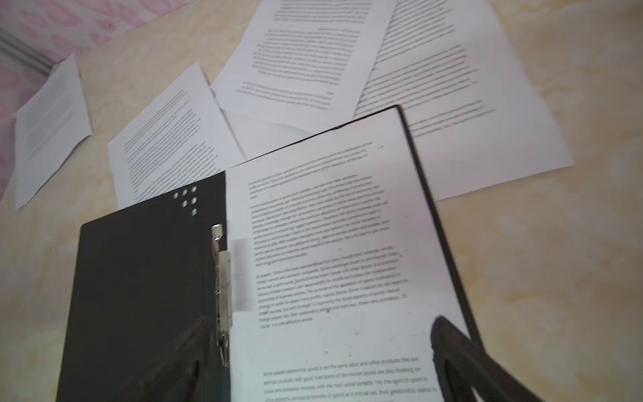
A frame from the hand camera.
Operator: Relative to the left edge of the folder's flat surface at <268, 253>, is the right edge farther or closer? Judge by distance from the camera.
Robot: Closer.
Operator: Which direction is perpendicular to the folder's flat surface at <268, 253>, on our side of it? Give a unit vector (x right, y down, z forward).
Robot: x=-0.30, y=-0.26, z=-0.92
